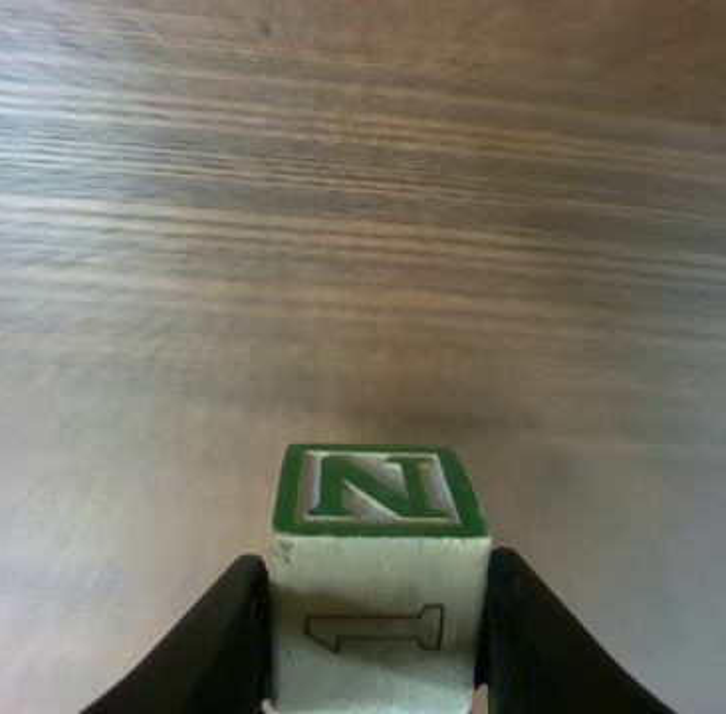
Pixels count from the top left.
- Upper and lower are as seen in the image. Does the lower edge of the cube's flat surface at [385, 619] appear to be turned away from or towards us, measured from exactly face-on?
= away
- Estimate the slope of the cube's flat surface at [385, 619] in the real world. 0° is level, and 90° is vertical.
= 5°
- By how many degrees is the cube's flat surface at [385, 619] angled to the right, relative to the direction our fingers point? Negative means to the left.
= 2
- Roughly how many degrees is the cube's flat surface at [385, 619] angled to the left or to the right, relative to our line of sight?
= right by 3°
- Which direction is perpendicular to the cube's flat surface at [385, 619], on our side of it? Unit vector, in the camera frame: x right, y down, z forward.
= [0.02, 0.18, -0.98]
